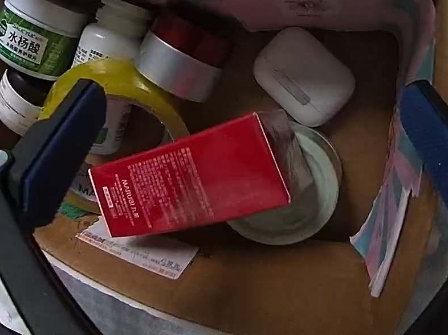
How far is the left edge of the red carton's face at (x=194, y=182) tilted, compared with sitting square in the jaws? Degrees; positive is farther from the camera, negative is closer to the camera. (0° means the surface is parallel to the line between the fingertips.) 21
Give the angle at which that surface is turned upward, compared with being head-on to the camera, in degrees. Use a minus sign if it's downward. -16
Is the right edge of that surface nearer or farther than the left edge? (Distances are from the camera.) nearer
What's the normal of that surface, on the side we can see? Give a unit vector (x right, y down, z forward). x=-0.43, y=0.20, z=-0.88
